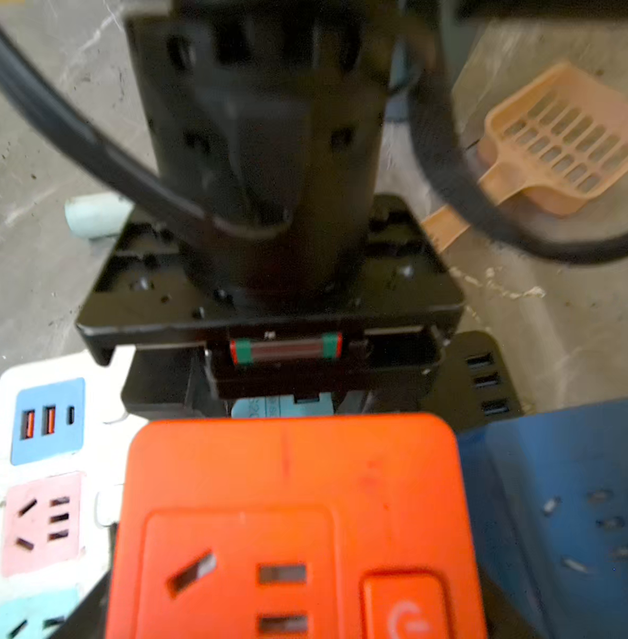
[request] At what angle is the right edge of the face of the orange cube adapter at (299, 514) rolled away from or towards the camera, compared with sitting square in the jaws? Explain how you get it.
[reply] Normal (right, down, forward): [0.07, -0.37, -0.93]
Line between the fingertips: [1.00, 0.01, 0.07]
Result: 0 deg.
